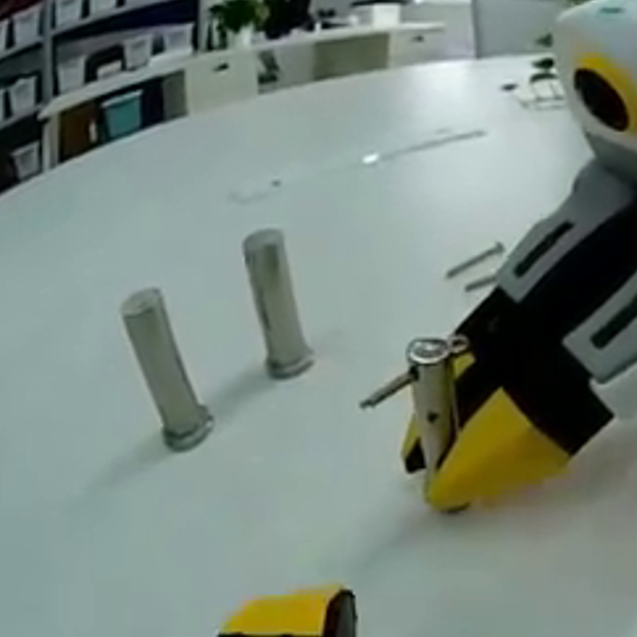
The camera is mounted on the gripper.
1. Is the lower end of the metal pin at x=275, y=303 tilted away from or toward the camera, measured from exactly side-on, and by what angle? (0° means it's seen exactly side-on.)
Away from the camera by 28 degrees
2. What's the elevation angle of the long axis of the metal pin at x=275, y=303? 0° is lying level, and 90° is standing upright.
89 degrees
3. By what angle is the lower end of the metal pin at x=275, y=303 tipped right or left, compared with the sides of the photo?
Right by 13 degrees
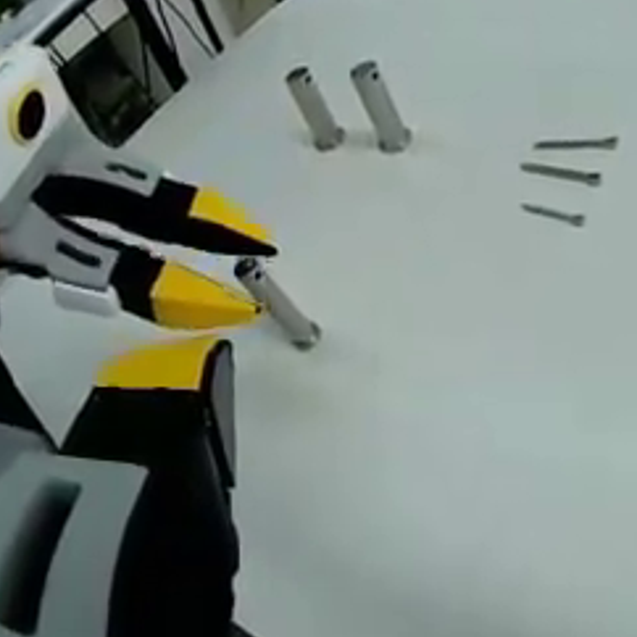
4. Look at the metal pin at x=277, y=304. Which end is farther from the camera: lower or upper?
The lower end
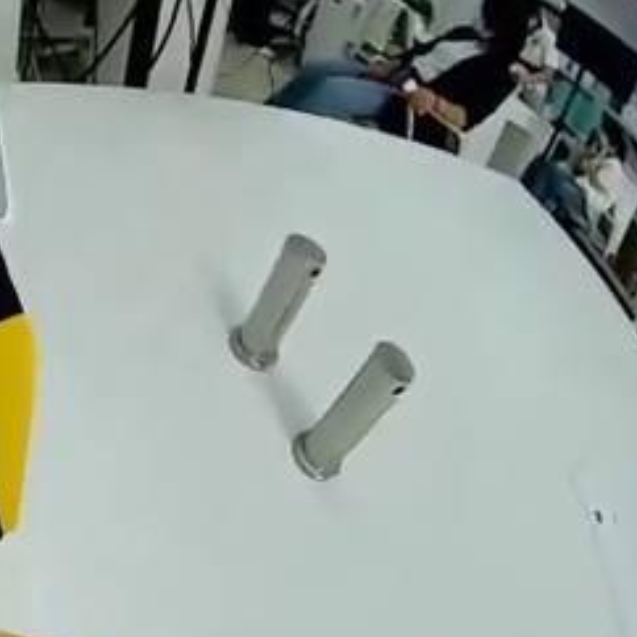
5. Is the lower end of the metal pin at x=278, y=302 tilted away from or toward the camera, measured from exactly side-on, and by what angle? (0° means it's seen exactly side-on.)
Away from the camera by 34 degrees
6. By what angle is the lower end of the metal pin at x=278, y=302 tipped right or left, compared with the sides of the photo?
Left by 29 degrees
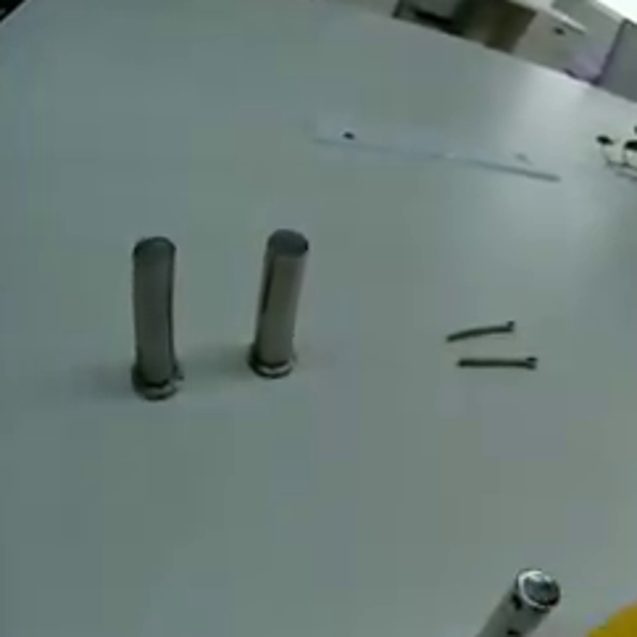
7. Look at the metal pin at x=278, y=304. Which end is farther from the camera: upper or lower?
The lower end
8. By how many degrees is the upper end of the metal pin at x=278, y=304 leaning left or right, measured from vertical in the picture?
Right by 8 degrees
